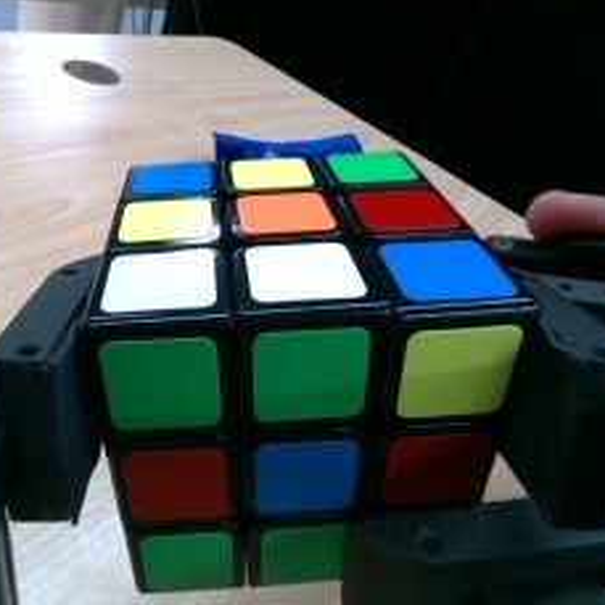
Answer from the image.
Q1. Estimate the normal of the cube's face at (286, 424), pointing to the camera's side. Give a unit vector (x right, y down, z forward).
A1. x=0.13, y=0.49, z=-0.86

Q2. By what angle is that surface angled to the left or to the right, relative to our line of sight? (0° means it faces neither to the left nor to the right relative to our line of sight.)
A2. 8° right

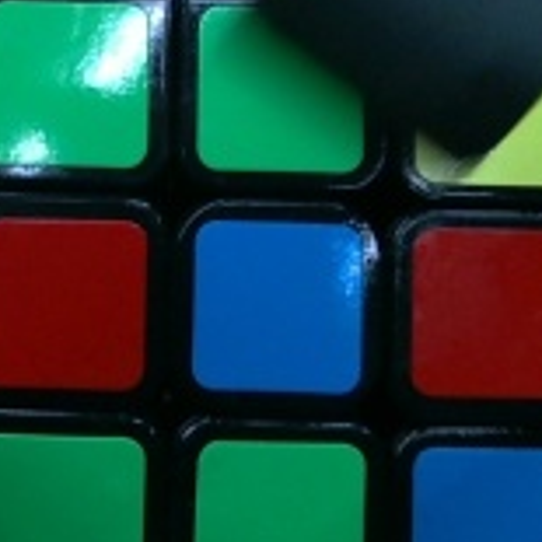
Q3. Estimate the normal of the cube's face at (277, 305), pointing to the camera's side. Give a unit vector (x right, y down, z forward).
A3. x=0.10, y=0.16, z=-0.98

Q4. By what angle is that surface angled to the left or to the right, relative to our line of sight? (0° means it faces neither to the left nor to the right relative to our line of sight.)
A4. 6° right

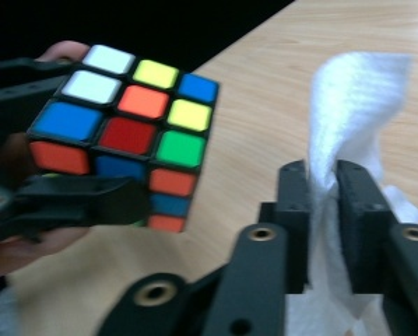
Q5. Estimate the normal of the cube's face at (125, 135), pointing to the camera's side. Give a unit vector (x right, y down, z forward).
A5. x=0.18, y=-0.50, z=-0.85

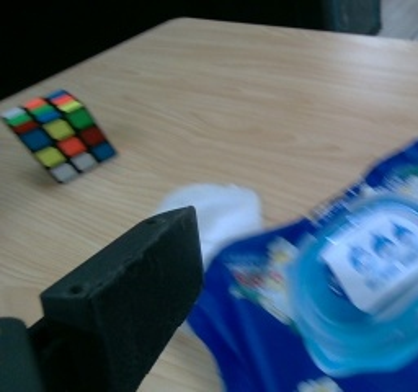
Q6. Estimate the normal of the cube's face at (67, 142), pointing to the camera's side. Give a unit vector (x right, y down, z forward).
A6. x=0.40, y=0.37, z=-0.84

